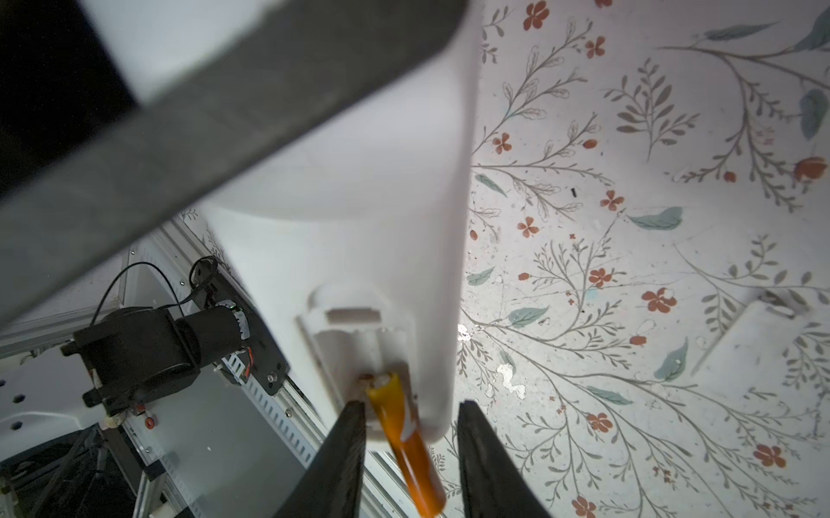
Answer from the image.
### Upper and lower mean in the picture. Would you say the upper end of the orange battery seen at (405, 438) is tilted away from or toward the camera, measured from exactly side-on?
Toward

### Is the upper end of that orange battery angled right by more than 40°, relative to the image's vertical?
No

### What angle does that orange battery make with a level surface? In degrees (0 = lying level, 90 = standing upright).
12°

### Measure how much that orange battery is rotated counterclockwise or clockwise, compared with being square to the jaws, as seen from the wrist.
20° counterclockwise

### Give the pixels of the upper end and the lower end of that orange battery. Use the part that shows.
(379, 375) and (436, 515)

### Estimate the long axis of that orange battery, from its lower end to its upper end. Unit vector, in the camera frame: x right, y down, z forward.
(-0.33, -0.91, -0.25)

